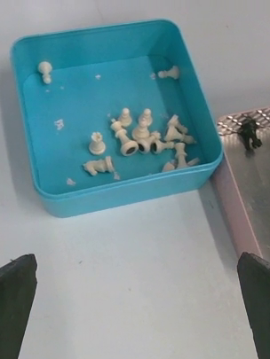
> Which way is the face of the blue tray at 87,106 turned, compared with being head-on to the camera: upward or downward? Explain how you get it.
Normal (right, down, forward): x=0.07, y=-0.40, z=-0.91
Result: up
